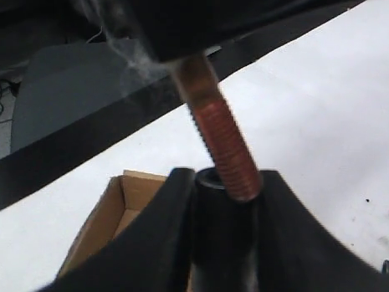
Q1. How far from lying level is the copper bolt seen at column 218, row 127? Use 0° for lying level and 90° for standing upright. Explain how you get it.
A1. Ends: lower column 249, row 200; upper column 187, row 56
Axis, upper to lower (right, down, forward): [0.38, 0.81, 0.44]
Up: [-0.04, -0.69, -0.73]
Result: 63 degrees

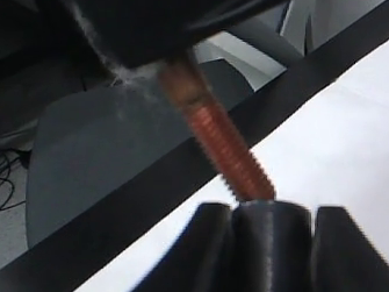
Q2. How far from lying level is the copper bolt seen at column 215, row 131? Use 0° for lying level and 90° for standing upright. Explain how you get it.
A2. Ends: upper column 170, row 57; lower column 261, row 205
Axis, lower to upper (right, down, forward): [-0.52, -0.83, -0.20]
Up: [-0.22, -0.74, -0.63]
Result: 59 degrees

